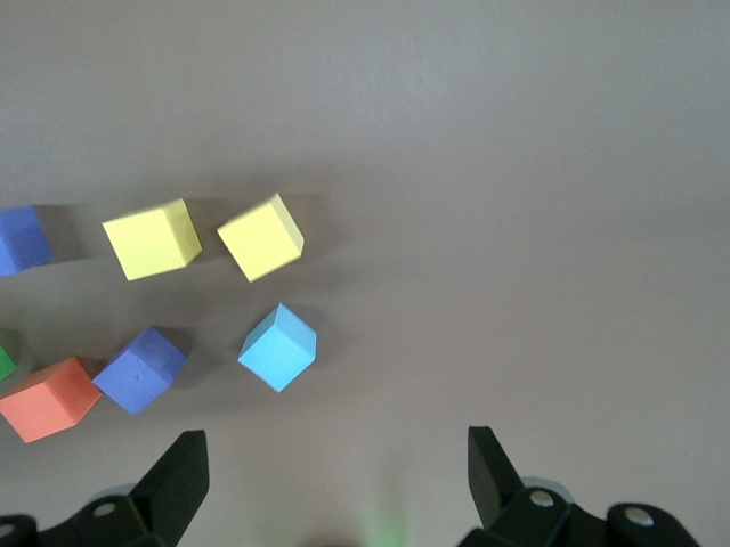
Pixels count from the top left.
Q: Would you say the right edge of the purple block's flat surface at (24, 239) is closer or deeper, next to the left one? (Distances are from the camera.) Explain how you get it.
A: Normal (right, down, forward): x=0.99, y=-0.16, z=0.02
Result: deeper
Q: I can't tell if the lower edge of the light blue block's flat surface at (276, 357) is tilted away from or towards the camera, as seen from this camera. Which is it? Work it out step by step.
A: Normal (right, down, forward): x=0.05, y=0.31, z=-0.95
Result: away from the camera
